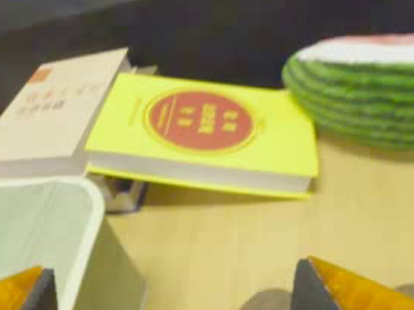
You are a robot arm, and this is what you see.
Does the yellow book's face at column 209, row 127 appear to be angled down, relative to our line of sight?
nope
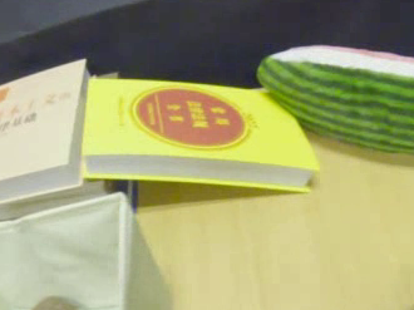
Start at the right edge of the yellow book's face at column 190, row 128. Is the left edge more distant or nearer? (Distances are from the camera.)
nearer
